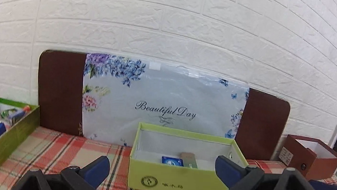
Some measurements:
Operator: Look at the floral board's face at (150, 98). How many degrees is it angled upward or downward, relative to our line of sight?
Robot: Down by 16 deg
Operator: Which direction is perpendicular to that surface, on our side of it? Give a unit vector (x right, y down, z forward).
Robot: [0.09, 0.25, -0.96]
